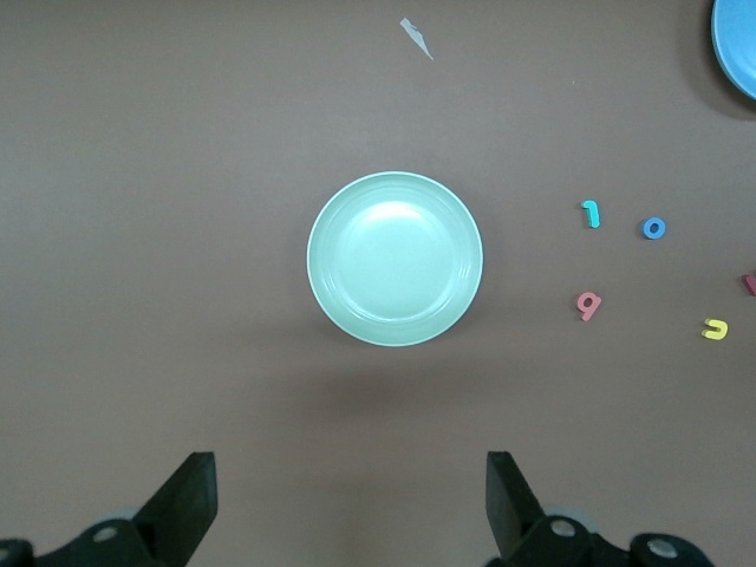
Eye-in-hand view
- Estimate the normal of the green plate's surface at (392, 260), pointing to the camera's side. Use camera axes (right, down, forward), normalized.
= x=-0.01, y=0.13, z=-0.99
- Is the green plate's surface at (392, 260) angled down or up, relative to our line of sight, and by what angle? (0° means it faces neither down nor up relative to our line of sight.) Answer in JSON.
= {"direction": "down", "degrees": 5}
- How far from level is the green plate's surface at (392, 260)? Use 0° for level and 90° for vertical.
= 1°
